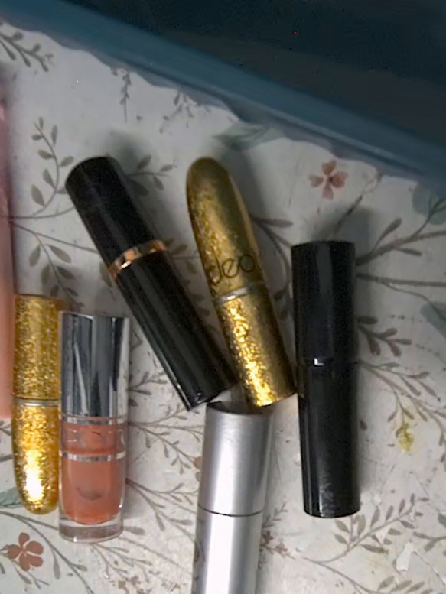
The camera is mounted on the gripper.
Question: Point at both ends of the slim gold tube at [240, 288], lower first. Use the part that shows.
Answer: [275, 402] and [199, 159]

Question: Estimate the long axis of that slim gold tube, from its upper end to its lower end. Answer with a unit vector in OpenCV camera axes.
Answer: (0.30, 0.94, -0.16)

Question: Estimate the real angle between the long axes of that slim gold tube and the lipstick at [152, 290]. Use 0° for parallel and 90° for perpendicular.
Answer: 12 deg.

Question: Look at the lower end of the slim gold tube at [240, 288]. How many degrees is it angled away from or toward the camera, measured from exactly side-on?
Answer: 10 deg toward.

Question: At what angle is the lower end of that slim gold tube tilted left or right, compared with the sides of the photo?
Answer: 17 deg right.

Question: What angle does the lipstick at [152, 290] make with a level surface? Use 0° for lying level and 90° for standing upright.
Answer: 0 deg.

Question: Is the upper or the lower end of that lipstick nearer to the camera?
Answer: Lower.

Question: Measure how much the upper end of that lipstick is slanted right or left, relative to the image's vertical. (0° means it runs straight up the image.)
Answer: 29 deg left.

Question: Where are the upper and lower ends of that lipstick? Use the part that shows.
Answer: [81, 162] and [212, 399]

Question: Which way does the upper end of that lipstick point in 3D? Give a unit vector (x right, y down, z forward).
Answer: (-0.49, -0.85, 0.22)

